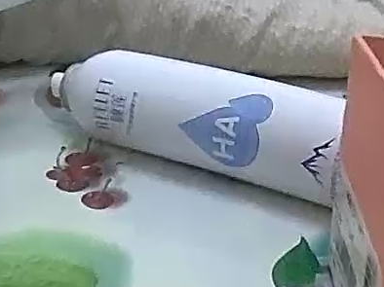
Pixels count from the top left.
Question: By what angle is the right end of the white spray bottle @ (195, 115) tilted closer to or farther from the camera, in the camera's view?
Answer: Closer to the camera by 27°

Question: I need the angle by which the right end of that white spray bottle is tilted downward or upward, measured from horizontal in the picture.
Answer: Downward by 15°

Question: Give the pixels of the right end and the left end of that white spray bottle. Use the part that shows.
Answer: (339, 158) and (49, 81)

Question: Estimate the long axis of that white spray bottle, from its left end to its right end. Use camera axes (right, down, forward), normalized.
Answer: [0.87, 0.25, -0.43]

